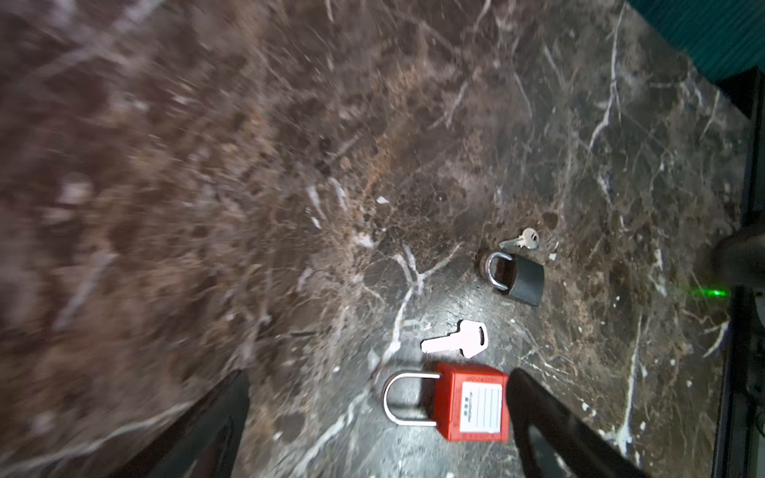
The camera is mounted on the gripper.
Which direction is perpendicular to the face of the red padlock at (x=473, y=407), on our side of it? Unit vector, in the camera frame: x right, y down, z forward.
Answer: (0.29, -0.13, -0.95)
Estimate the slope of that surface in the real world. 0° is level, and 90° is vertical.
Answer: 0°
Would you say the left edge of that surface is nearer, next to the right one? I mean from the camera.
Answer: yes
